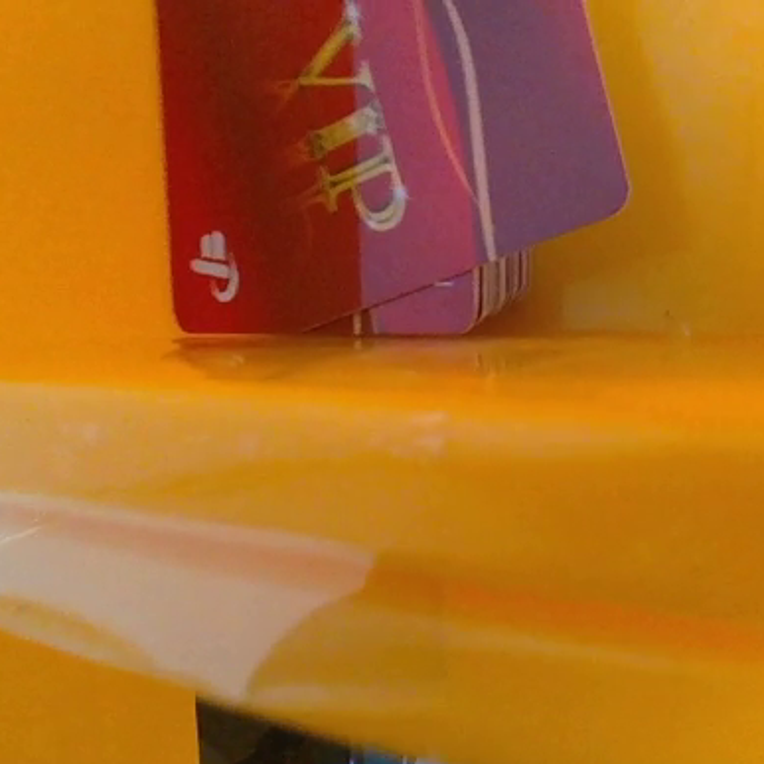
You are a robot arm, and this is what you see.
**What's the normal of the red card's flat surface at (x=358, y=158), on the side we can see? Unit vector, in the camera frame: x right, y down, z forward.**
(-0.56, 0.05, -0.83)

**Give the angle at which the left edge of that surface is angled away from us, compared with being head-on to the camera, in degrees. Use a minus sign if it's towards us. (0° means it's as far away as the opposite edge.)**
36

